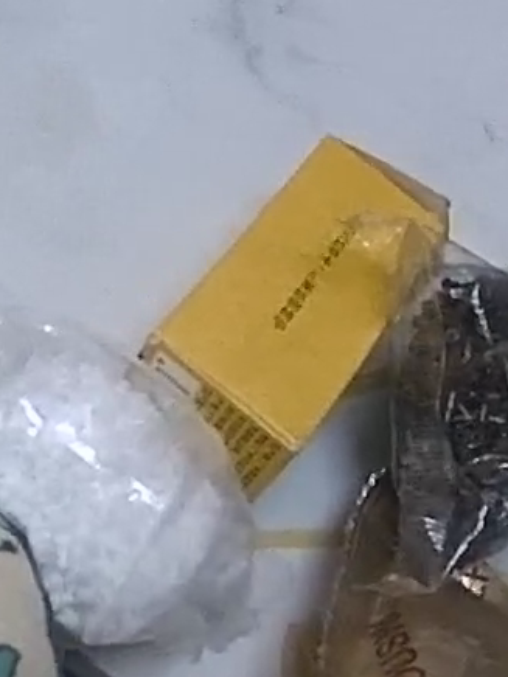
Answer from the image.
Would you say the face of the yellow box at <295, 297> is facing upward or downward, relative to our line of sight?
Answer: Up.
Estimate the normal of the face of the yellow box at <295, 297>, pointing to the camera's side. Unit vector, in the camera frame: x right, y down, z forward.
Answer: x=0.41, y=-0.53, z=-0.74
